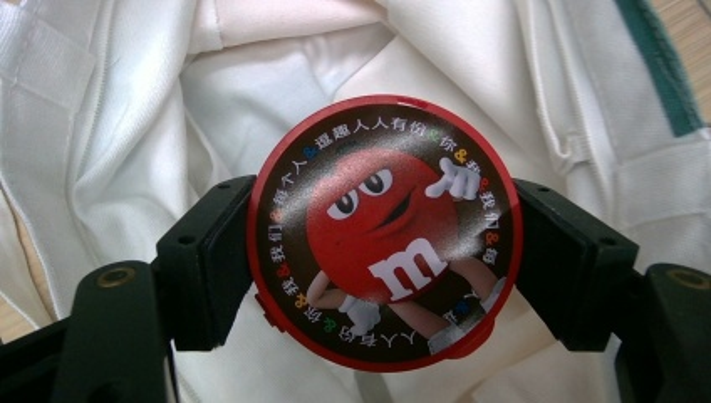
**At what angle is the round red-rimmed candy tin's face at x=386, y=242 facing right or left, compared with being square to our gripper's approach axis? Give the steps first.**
Normal (right, down, forward): [-0.01, -0.07, -1.00]
Fingers: [0.00, -0.30, 0.95]
Result: left by 1°

